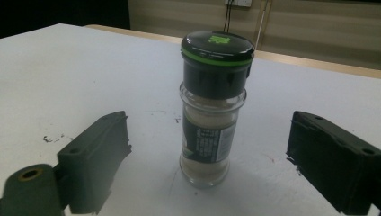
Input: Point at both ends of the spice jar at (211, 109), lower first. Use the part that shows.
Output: (202, 187) and (219, 31)
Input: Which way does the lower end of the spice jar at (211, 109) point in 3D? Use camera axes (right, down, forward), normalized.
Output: x=-0.03, y=0.83, z=0.55
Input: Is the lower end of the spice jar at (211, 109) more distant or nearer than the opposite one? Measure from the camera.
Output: more distant
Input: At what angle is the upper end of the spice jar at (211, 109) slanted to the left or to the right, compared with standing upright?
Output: 0 degrees
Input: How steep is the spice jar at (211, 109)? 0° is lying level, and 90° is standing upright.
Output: 87 degrees
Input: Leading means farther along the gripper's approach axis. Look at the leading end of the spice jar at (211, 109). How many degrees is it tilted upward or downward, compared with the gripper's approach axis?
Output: down by 75 degrees
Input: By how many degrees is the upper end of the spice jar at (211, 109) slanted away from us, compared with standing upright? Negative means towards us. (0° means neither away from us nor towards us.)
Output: 3
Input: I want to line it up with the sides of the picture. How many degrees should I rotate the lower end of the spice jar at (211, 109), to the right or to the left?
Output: turn it right by 6 degrees
